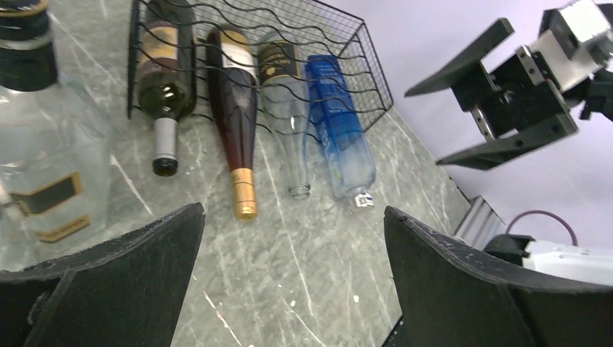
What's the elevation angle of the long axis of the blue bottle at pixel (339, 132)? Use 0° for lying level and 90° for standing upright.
1°.
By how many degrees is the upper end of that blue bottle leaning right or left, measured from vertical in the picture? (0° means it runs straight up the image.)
17° left.
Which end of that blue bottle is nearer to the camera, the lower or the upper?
Lower.
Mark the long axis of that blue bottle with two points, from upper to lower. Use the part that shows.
(315, 54) and (362, 208)
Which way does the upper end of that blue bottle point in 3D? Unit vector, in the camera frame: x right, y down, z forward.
x=-0.21, y=-0.88, z=0.42
